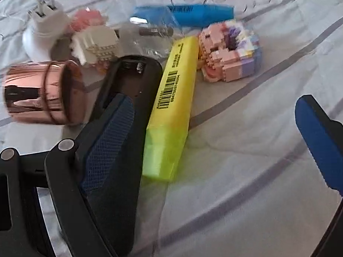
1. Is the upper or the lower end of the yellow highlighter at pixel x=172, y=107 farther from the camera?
Upper
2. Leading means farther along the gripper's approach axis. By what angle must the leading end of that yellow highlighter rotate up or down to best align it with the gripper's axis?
Turn it 33 deg down
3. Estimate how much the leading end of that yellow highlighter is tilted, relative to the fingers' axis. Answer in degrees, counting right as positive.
7
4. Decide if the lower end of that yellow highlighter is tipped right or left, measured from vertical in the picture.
Left
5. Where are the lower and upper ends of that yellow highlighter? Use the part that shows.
x=158, y=181 and x=188, y=33
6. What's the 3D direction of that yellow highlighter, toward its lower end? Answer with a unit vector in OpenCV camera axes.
(-0.19, 0.93, -0.31)
